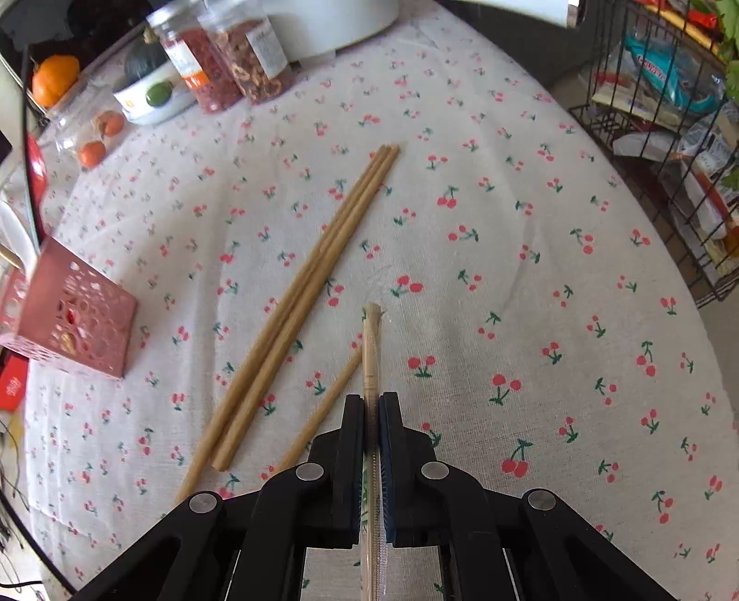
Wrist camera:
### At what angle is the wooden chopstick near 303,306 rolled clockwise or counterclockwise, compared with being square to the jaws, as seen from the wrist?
29 degrees clockwise.

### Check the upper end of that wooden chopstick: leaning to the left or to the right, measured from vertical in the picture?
To the right.

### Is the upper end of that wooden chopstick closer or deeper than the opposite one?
Deeper.

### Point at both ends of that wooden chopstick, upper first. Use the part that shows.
398,146 and 219,470

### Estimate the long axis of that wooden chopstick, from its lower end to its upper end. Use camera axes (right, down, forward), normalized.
x=0.43, y=-0.85, z=0.30

